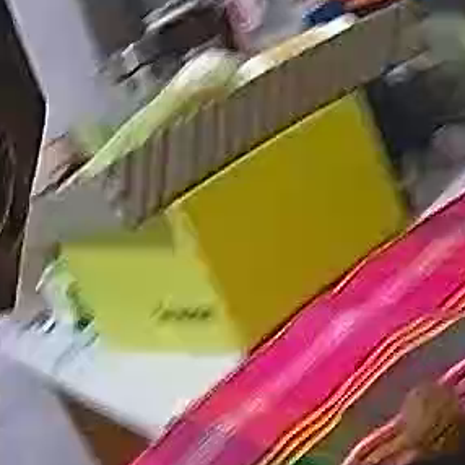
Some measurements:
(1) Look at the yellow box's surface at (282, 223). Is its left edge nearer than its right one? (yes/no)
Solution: yes
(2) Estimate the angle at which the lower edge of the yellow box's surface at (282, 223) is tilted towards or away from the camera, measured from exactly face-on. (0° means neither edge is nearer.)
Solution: towards by 2 deg
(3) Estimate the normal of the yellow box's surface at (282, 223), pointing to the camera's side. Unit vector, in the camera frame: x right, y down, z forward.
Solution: x=0.42, y=-0.03, z=-0.91
